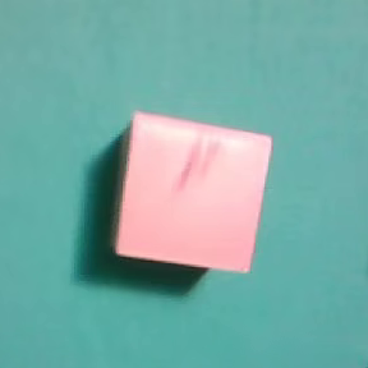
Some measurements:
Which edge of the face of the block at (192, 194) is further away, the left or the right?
Right
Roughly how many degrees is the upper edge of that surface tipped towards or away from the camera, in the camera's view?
Towards by 5°
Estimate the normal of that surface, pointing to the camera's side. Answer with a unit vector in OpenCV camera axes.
(0.19, 0.07, -0.98)
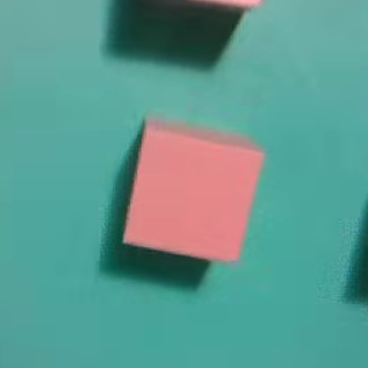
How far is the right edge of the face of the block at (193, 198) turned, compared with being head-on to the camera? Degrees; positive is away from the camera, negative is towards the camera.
2
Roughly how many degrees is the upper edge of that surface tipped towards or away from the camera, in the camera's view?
Towards by 13°
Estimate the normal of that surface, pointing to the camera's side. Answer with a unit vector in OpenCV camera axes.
(0.02, 0.20, -0.98)
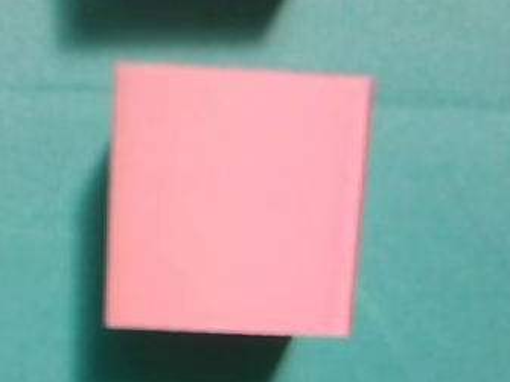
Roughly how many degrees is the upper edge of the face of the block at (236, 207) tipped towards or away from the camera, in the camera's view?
Away by 1°
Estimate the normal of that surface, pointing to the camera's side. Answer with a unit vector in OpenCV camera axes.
(0.08, -0.03, -1.00)
